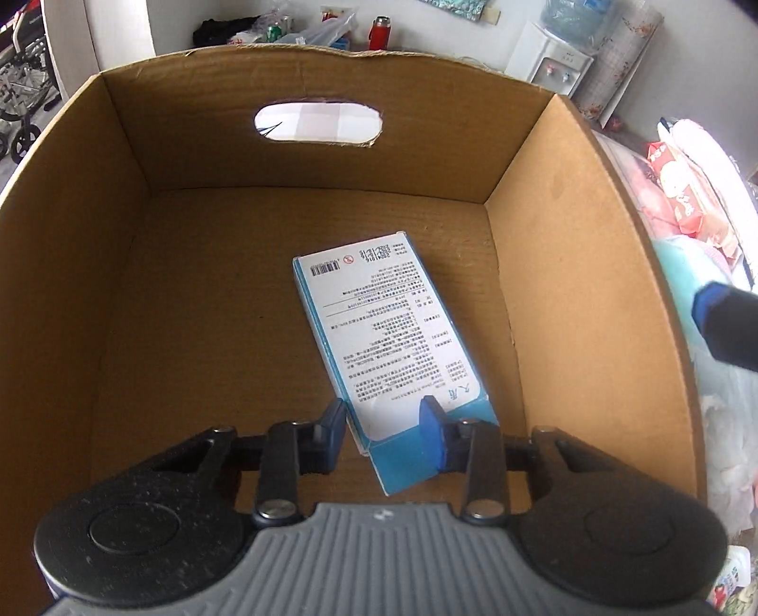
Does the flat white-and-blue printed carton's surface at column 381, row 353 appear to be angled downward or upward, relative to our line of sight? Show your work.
Normal (right, down, forward): x=0.14, y=-0.42, z=-0.90
Result: upward
